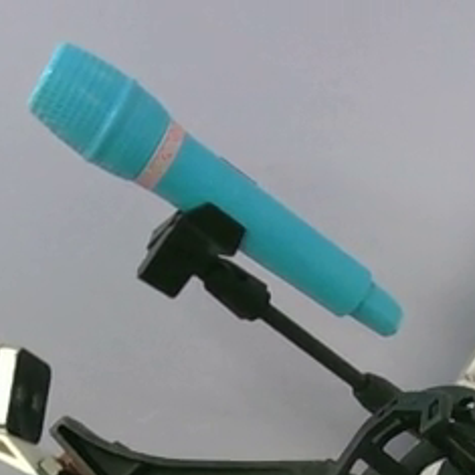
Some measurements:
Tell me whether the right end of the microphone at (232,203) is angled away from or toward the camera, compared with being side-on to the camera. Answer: away from the camera
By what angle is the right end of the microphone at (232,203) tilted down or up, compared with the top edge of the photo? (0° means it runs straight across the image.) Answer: down by 36 deg
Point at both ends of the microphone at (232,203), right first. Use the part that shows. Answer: (399,326) and (46,68)
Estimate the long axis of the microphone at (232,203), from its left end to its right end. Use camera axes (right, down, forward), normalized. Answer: x=0.79, y=0.54, z=0.28
